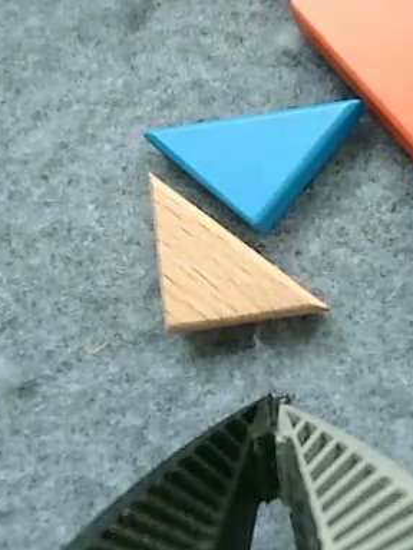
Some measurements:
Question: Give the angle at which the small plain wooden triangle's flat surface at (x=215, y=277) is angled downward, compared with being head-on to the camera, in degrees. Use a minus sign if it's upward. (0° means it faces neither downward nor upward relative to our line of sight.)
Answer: -9

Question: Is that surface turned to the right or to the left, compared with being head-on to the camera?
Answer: Left

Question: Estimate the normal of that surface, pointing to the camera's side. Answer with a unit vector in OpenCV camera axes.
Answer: (-0.30, -0.15, -0.94)

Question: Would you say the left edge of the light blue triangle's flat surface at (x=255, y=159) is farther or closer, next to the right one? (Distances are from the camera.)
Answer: Farther

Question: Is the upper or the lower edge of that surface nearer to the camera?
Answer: Lower

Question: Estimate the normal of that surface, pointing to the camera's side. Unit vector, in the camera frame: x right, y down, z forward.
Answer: (-0.32, -0.16, -0.93)

